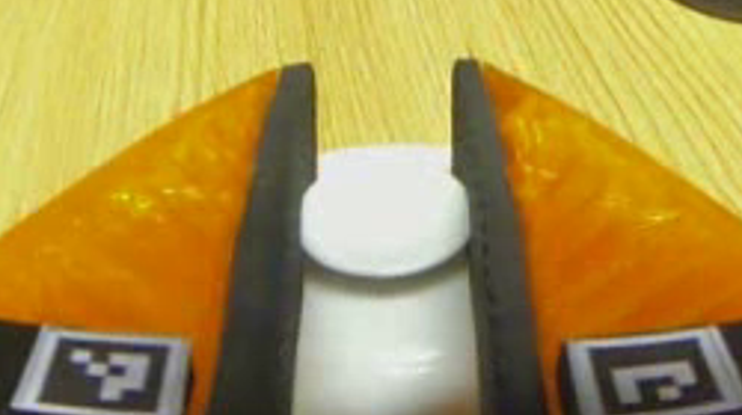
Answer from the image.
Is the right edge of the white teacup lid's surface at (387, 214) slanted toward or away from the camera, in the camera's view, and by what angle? Toward the camera by 1°
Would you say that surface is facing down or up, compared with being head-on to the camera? Up
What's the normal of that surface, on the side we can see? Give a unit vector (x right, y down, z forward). [-0.02, -0.62, -0.78]
